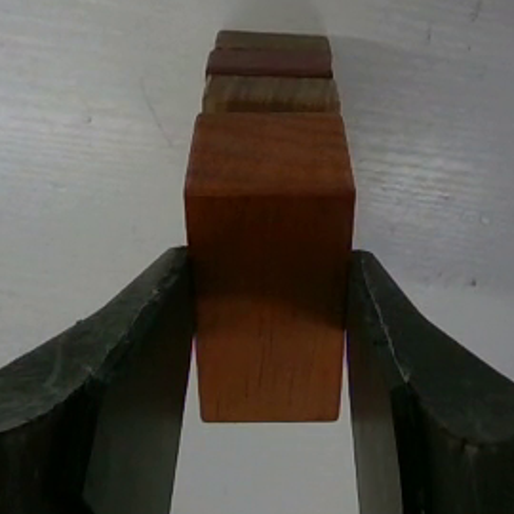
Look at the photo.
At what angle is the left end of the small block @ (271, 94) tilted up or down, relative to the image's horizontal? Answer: 0°.
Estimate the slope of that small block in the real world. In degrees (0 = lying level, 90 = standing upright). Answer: 0°.
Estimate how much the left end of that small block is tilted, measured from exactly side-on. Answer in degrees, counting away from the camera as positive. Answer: 0
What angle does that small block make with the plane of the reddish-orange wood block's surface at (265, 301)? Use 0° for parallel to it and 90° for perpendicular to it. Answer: 1°.
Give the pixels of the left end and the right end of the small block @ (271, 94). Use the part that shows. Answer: (202, 93) and (339, 94)
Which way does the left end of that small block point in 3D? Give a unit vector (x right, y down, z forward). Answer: [-1.00, 0.00, 0.01]
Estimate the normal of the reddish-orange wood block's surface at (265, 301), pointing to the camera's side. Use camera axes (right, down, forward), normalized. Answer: [-0.03, 0.57, -0.82]
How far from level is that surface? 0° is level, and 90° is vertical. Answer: 1°.
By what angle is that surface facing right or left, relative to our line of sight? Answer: Left by 1°.
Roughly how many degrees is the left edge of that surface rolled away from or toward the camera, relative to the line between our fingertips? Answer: Toward the camera by 2°.
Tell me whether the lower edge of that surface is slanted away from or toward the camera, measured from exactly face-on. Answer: Away from the camera.
